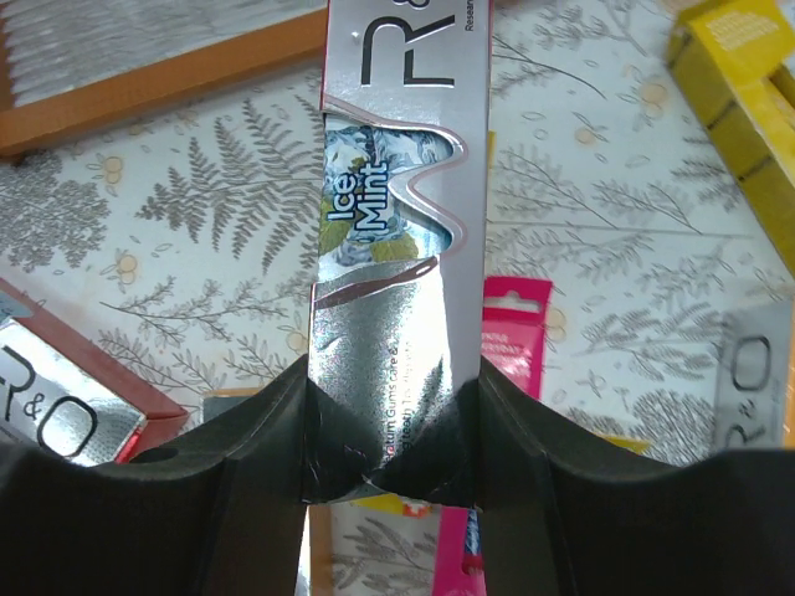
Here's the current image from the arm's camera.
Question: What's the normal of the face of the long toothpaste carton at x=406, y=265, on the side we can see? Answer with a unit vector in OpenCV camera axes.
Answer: x=-0.03, y=-0.16, z=-0.99

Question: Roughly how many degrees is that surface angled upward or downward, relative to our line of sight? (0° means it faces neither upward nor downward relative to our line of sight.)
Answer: 13 degrees upward

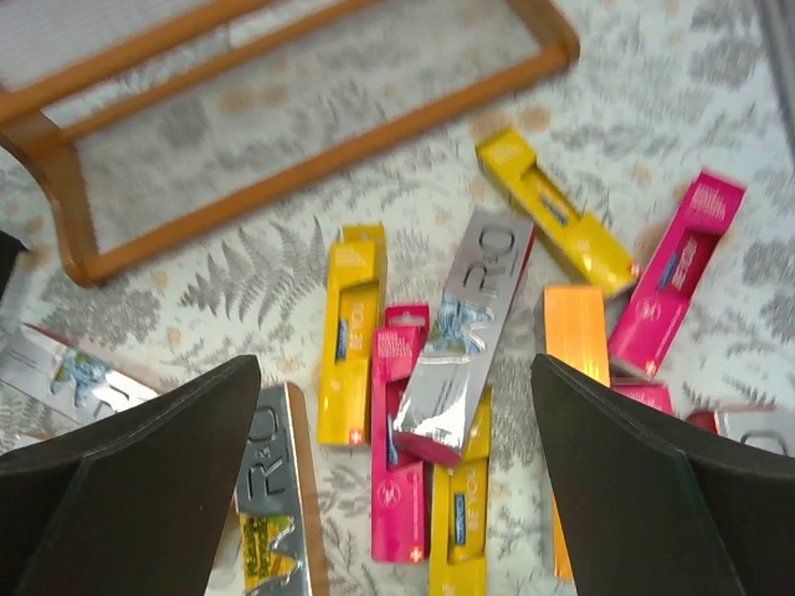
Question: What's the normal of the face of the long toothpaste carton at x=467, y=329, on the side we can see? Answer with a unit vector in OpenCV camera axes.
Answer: x=-0.10, y=-0.56, z=-0.82

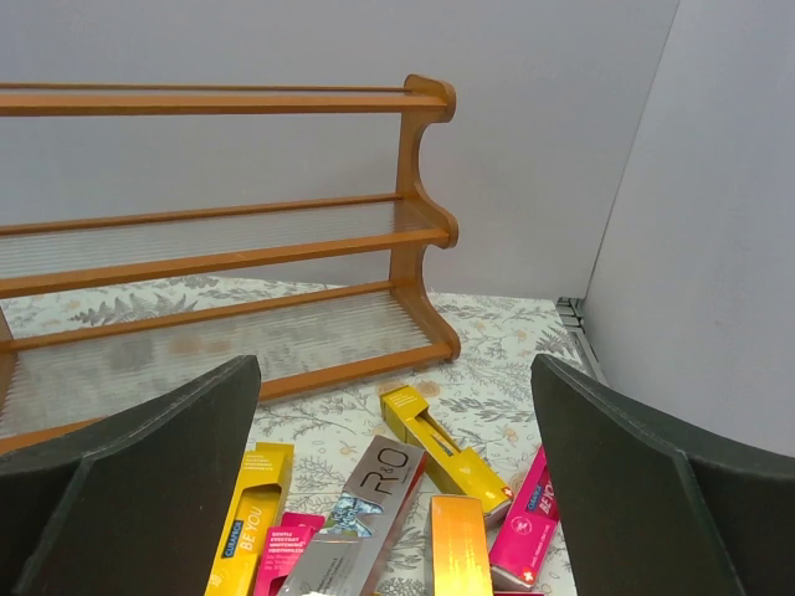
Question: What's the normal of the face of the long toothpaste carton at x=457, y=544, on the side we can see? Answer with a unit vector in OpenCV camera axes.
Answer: x=0.02, y=-0.86, z=-0.51

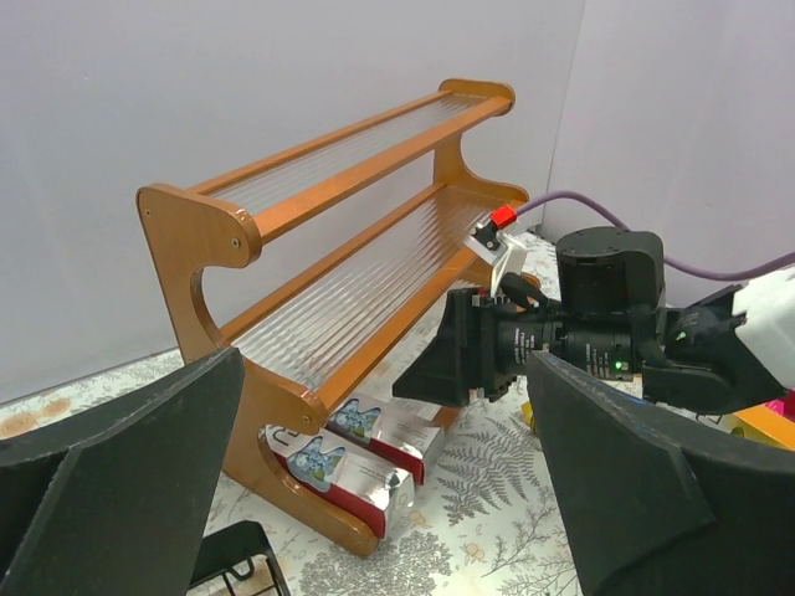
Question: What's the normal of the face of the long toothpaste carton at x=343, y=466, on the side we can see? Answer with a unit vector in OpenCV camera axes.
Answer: x=-0.04, y=-0.82, z=-0.57

